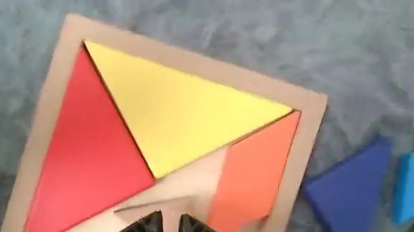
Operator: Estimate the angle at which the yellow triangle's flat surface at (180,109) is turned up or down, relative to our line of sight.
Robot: up by 8°
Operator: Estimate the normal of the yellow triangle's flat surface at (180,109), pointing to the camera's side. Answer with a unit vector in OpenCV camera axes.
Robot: x=0.09, y=-0.12, z=-0.99
